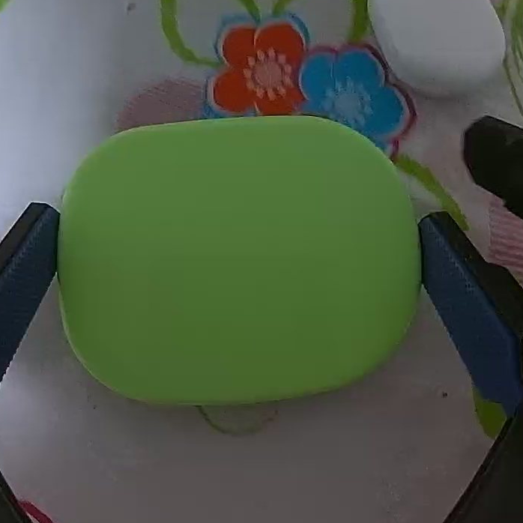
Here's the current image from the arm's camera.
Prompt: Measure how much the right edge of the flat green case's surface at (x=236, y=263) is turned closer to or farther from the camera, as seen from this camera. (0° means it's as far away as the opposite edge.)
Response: 0 degrees.

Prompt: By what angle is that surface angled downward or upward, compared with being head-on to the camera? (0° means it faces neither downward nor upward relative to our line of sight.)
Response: 1 degree up.

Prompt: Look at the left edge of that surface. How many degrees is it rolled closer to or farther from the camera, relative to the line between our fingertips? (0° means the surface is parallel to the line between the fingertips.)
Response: 0 degrees.

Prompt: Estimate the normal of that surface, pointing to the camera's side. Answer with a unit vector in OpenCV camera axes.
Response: x=0.06, y=-0.03, z=-1.00

